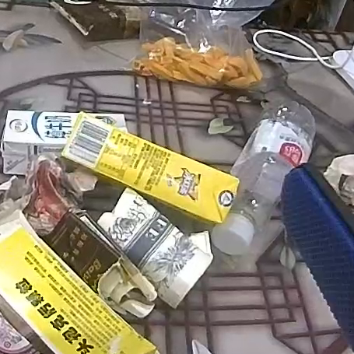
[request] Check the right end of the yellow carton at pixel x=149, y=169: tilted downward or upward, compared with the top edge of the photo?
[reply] Down.
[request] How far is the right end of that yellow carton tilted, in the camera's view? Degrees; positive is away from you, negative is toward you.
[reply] 3
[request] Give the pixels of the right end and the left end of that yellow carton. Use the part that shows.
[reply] x=231, y=205 and x=67, y=131
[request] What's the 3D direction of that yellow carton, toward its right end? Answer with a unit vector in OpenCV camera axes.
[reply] x=0.90, y=0.42, z=0.11
